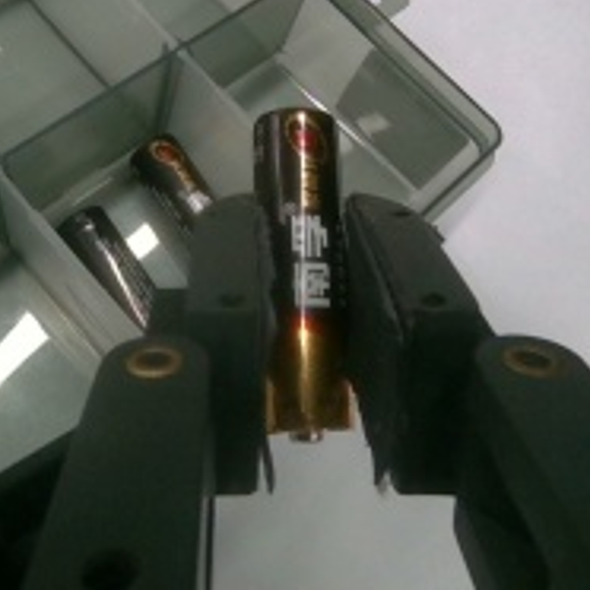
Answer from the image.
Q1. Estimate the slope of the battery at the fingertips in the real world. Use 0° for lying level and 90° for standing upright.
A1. 18°

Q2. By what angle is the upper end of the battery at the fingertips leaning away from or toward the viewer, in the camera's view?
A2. 1° toward the viewer

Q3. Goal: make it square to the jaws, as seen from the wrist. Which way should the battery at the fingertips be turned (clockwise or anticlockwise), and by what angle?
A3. turn it 3° clockwise

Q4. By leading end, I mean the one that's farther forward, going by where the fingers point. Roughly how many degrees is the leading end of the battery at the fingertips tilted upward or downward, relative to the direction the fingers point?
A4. 68° upward

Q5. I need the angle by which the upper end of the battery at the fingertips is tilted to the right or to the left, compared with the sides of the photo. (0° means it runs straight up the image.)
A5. 3° to the left

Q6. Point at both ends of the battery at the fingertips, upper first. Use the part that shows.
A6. (x=297, y=108) and (x=313, y=439)

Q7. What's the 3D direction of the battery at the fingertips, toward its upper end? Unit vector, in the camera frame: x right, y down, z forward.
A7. (-0.04, -1.00, -0.05)

